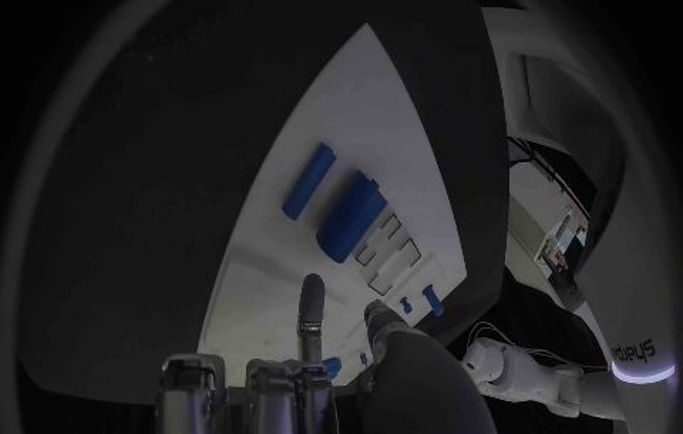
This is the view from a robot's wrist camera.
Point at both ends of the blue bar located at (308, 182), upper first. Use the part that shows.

(329, 149) and (288, 216)

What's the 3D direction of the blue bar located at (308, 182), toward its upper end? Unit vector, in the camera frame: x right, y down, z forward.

x=0.64, y=-0.75, z=-0.17

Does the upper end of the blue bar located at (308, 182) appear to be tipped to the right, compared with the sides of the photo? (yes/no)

Yes.

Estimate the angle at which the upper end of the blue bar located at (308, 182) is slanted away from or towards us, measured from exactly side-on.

Towards us by 10°.

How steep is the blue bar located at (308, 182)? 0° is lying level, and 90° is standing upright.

2°.

